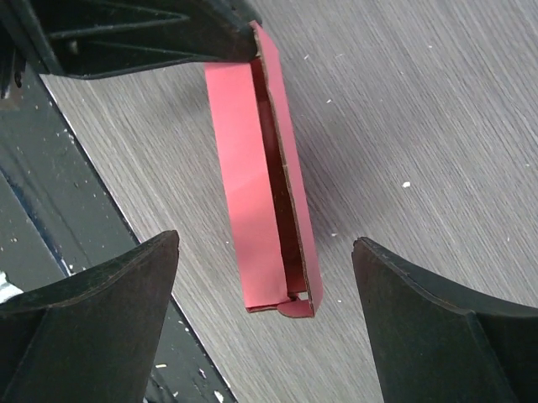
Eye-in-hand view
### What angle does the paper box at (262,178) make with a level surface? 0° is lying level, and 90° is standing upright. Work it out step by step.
Ends: upper (235,27); lower (287,321)
Axis, lower to upper (right, down, forward): x=-0.17, y=-0.98, z=-0.08
Up: x=-0.06, y=0.07, z=-1.00
Result: 1°

